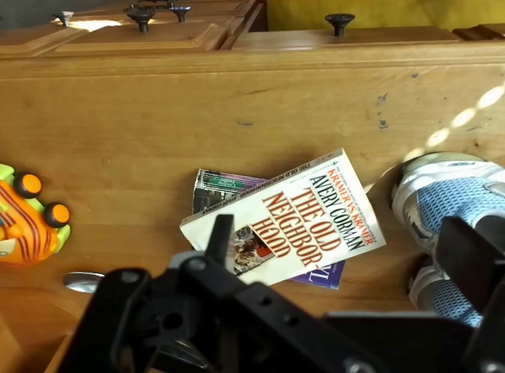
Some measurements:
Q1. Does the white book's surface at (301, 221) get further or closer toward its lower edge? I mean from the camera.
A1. further

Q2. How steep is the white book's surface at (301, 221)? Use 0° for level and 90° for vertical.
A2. 2 degrees

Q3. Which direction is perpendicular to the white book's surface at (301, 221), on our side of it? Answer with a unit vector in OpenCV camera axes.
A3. [-0.11, 0.49, -0.86]

